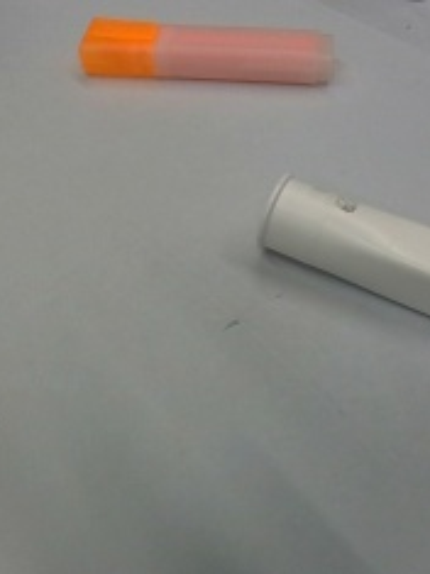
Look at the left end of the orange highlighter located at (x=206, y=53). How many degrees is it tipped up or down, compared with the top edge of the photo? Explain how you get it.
Ends: left (x=79, y=47); right (x=333, y=58)
Result: 2 degrees up
